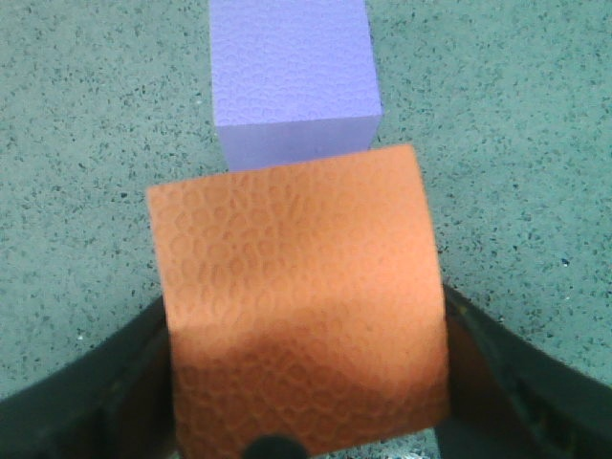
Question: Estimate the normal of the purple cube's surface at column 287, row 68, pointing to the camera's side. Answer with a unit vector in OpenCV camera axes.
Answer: x=0.03, y=-0.26, z=-0.97

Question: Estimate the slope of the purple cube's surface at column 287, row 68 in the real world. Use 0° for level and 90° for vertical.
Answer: 0 degrees.

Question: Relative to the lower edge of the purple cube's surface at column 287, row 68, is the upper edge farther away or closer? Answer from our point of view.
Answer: Farther away.

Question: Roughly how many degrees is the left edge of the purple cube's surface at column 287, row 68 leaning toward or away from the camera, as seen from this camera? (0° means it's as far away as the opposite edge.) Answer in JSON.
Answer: {"direction": "none", "degrees": 0}

